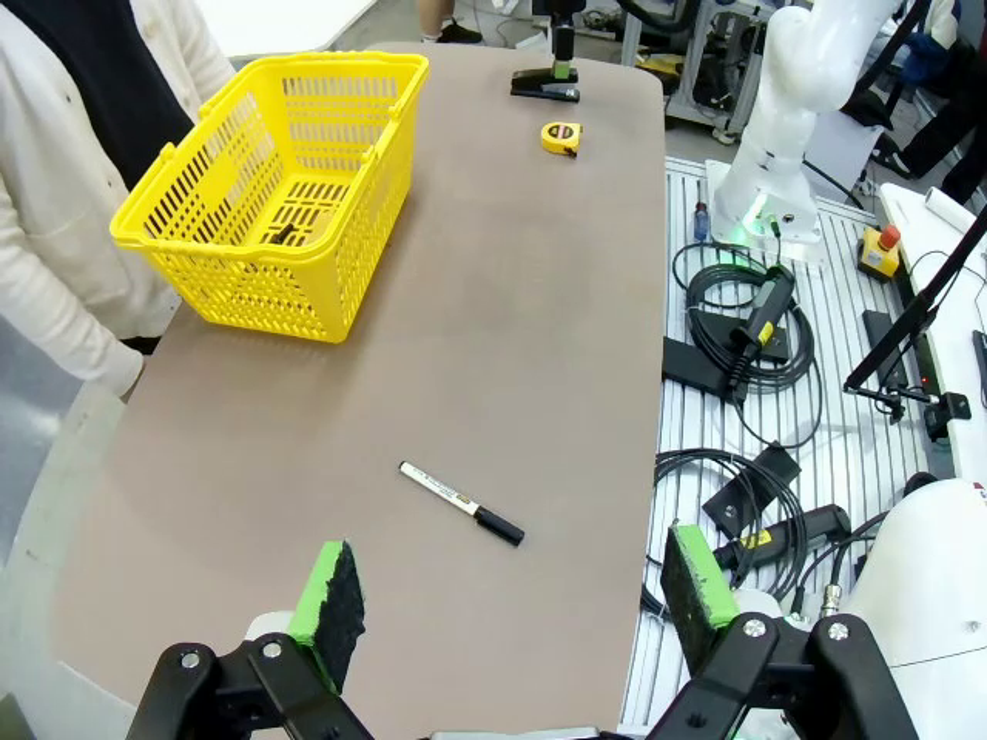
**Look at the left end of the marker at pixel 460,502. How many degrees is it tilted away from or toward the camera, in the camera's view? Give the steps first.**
Ends: left 401,463; right 521,540
Axis, right to left (right, down, forward): (-0.83, -0.45, 0.33)
Result: Away from the camera by 15 degrees.

